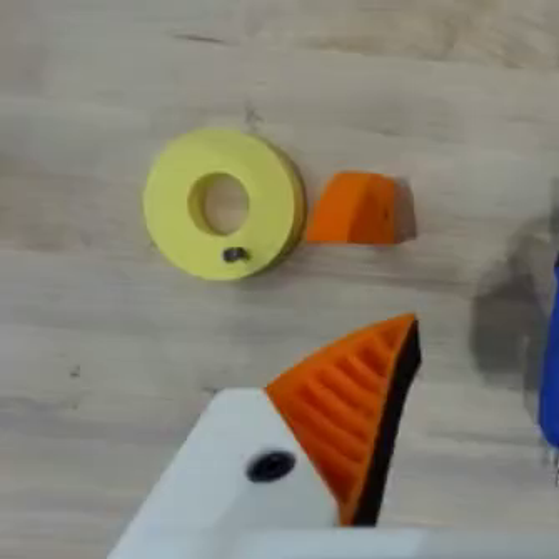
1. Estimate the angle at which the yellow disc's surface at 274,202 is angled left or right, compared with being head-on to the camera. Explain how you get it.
Normal (right, down, forward): [-0.42, 0.05, -0.91]
Result: left by 25°
